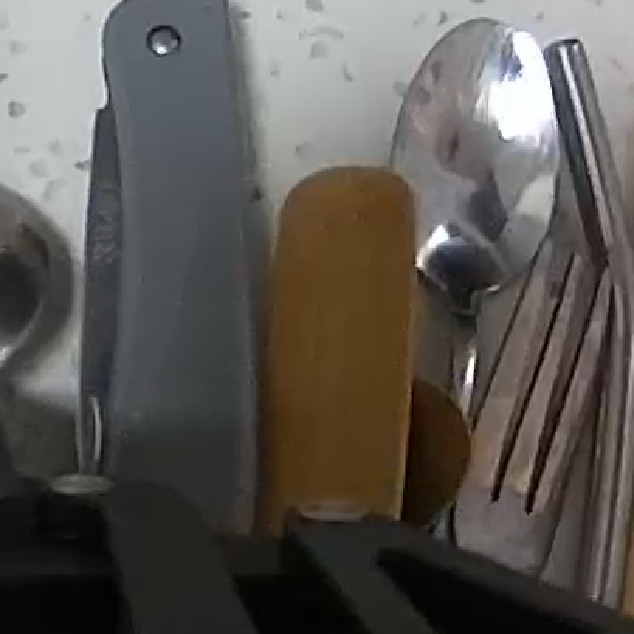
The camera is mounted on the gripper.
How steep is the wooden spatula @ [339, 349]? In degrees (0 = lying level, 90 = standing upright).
2°

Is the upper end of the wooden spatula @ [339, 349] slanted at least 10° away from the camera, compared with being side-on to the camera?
yes

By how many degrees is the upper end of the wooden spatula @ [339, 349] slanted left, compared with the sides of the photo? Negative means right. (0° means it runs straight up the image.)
-2

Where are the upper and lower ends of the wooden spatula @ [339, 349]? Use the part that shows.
[341, 166] and [329, 531]

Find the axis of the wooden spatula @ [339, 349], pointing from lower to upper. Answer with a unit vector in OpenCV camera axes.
[0.02, -0.93, 0.37]

